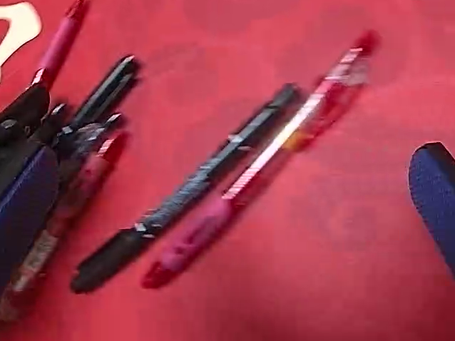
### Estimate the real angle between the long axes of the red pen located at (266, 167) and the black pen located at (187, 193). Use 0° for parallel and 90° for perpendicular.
4°

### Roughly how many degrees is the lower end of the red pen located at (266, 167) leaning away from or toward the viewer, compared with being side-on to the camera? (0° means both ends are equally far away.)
4° away from the viewer

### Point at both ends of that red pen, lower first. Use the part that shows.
(144, 287) and (379, 36)

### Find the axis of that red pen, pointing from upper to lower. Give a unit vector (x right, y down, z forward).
[-0.68, 0.72, 0.13]

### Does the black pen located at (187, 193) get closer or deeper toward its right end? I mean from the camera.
Closer

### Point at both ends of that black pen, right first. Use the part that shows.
(297, 88) and (73, 290)

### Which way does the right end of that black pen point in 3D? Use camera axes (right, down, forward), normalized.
[0.71, -0.68, -0.17]

